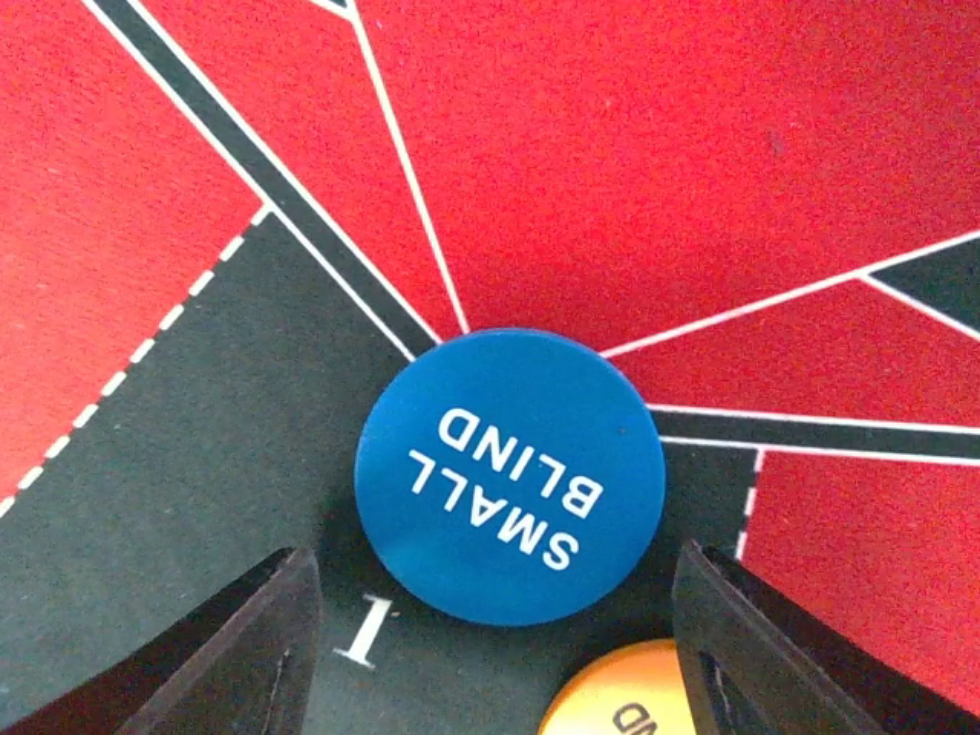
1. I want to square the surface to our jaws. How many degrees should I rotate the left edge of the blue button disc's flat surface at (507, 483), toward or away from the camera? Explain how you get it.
Normal (right, down, forward): (-0.02, 0.13, -0.99)
Line between the fingertips: (1.00, 0.00, -0.01)
Result: Turn it toward the camera by 1°.
